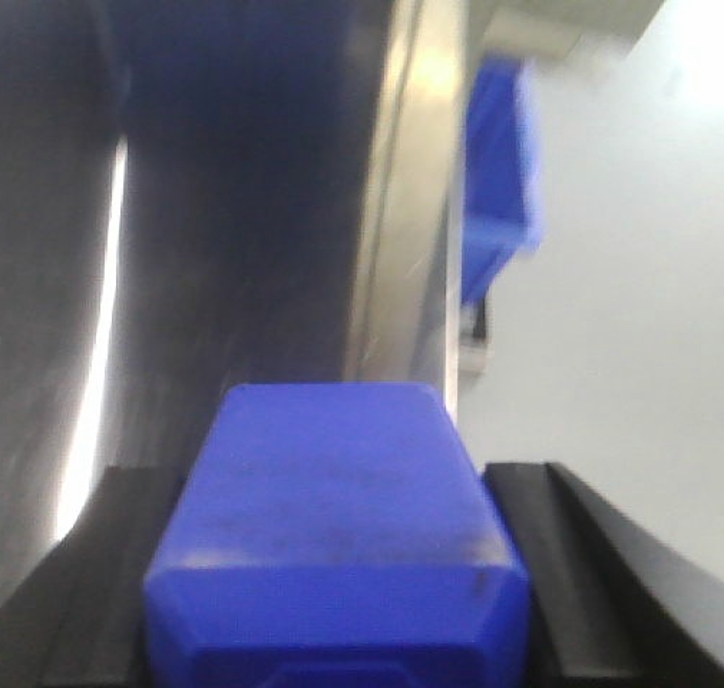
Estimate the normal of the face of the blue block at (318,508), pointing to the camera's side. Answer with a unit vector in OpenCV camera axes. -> [-0.02, -0.95, -0.32]
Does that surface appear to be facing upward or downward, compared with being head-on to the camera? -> up
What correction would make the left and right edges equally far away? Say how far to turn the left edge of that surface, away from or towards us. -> turn it towards us by 5°
